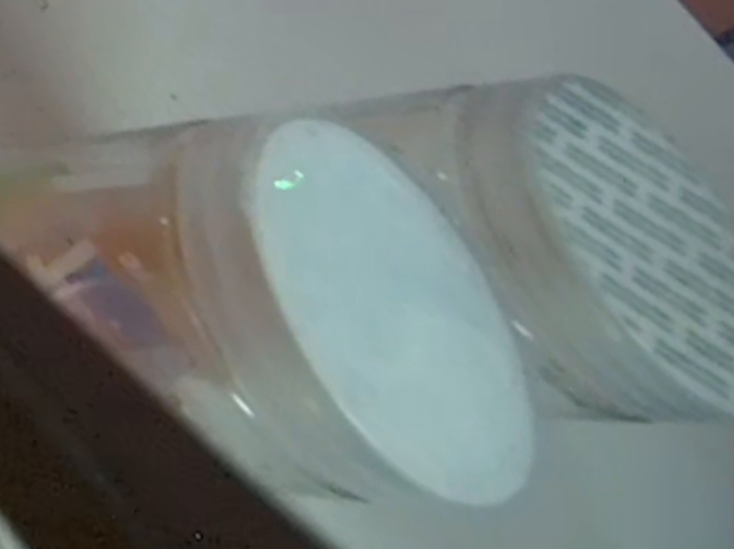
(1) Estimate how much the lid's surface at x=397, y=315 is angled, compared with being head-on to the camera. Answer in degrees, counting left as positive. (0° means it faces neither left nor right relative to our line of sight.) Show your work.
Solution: Normal (right, down, forward): [0.83, -0.17, -0.53]
Result: -58
